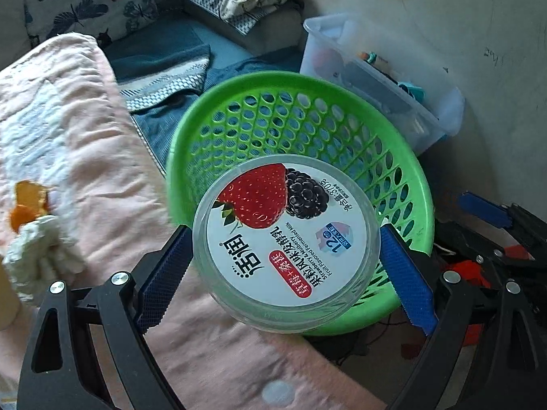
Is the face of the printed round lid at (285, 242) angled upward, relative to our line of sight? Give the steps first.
Normal (right, down, forward): x=0.01, y=-0.43, z=-0.90
Result: yes
